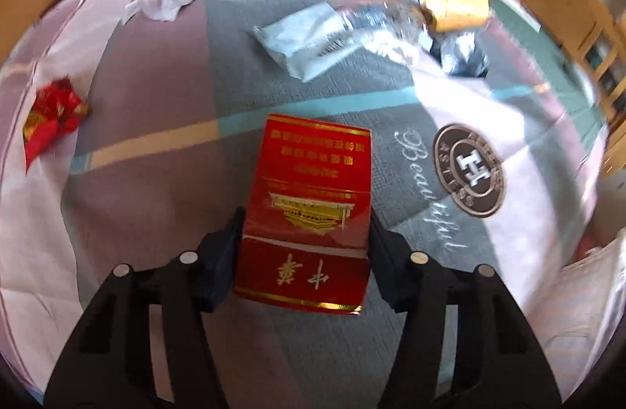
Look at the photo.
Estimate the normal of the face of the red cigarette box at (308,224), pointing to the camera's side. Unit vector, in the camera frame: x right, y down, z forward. (0.10, -0.22, -0.97)
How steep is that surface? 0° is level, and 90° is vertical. 4°.
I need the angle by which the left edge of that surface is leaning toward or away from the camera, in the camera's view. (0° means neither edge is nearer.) 5° toward.
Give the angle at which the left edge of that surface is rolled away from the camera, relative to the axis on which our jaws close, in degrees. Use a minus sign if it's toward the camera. -3
